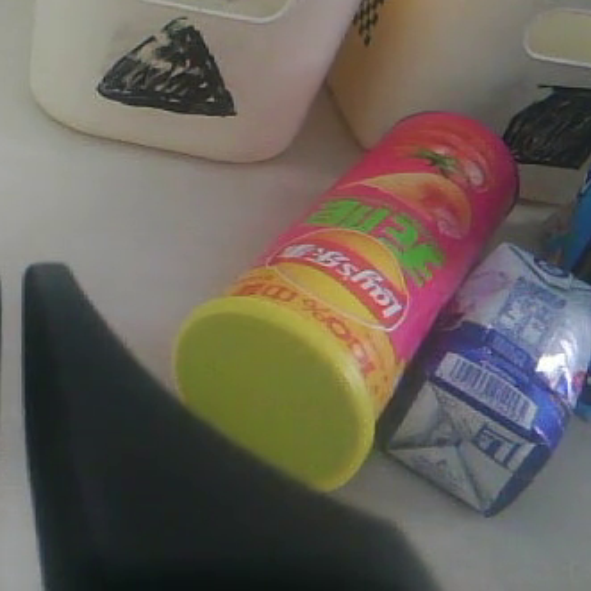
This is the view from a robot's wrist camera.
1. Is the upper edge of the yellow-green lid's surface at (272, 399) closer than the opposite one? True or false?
true
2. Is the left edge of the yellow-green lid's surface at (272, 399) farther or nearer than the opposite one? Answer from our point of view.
farther
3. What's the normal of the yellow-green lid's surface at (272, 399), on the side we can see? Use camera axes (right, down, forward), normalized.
[-0.39, 0.48, -0.79]
